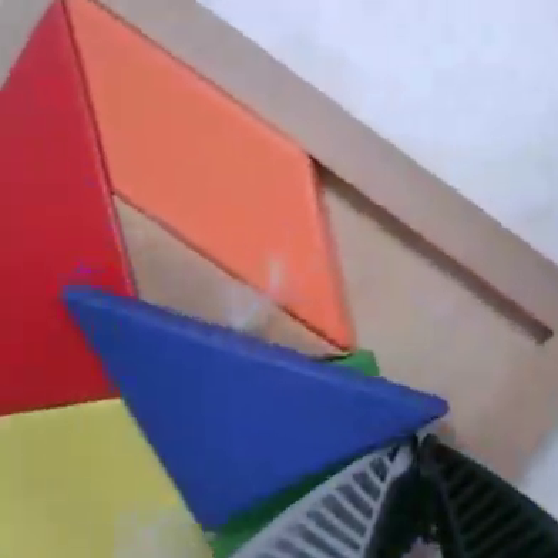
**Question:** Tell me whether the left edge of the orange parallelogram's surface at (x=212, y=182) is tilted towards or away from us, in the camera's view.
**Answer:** Away from us.

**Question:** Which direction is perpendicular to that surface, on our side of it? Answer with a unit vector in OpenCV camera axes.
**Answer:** x=-0.27, y=0.12, z=-0.96

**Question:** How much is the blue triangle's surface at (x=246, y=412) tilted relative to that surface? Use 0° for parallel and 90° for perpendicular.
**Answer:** 4 degrees.

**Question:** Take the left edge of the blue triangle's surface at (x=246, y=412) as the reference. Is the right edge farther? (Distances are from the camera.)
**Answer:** Nope.

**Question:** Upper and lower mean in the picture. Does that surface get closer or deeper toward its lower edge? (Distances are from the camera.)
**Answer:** Deeper.

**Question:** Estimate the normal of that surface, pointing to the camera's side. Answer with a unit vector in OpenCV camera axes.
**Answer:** x=-0.30, y=0.18, z=-0.94

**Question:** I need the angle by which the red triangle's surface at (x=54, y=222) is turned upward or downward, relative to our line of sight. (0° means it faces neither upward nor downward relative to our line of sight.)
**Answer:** Downward by 2 degrees.

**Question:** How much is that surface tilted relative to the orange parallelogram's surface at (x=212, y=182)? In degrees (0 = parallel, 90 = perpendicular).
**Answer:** 1 degree.

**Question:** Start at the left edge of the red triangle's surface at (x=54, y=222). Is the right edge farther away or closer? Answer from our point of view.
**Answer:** Closer.

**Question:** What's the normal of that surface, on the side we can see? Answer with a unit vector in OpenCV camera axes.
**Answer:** x=-0.27, y=0.10, z=-0.96

